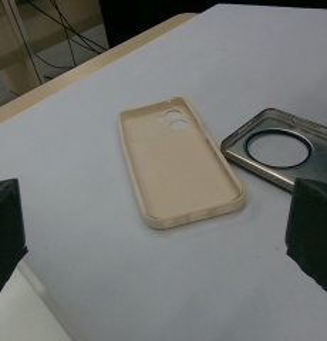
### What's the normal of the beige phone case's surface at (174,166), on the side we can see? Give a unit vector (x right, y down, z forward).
[-0.11, -0.74, -0.67]

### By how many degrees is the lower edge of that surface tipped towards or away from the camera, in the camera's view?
towards by 48 deg

